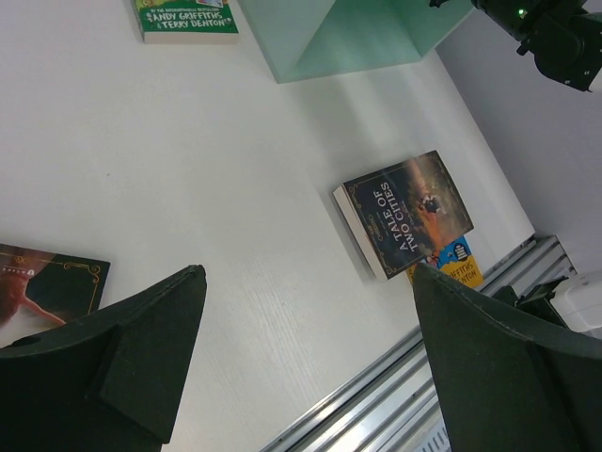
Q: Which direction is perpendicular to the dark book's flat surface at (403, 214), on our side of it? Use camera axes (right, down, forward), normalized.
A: [0.42, -0.26, -0.87]
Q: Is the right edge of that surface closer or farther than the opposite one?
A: Farther.
